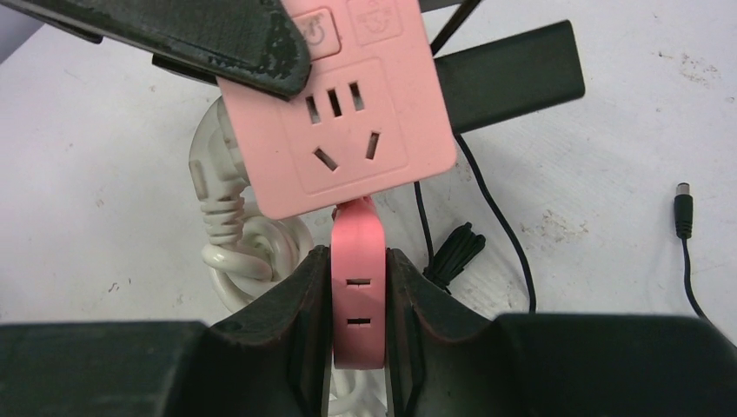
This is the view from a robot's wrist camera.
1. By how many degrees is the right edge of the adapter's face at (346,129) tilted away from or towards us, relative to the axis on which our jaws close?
1 degree away from us
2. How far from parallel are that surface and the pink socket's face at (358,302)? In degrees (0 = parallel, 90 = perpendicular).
3 degrees
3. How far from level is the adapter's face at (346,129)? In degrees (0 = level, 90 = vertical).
35 degrees
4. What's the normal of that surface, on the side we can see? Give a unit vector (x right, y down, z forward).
x=0.03, y=0.21, z=-0.98
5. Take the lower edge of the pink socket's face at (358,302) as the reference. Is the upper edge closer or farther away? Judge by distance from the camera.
closer
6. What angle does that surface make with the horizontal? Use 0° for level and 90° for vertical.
32 degrees
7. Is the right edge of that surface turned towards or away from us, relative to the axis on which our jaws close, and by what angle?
0 degrees
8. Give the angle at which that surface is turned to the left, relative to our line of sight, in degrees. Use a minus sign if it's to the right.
0
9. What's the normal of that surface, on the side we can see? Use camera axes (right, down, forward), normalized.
x=0.02, y=0.15, z=-0.99
